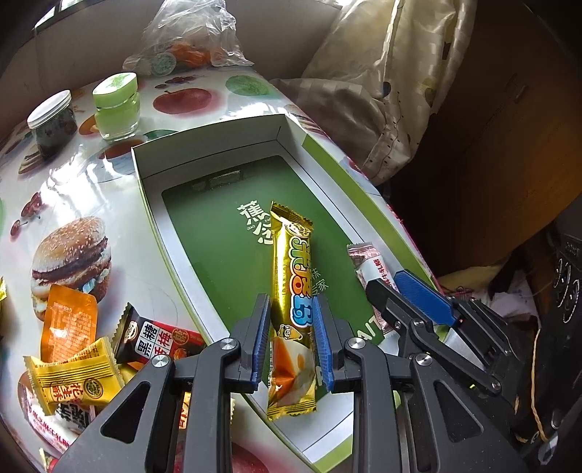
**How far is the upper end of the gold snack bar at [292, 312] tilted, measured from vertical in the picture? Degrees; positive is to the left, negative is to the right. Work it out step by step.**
Ends: upper [292, 202]; lower [292, 420]
Result: 0

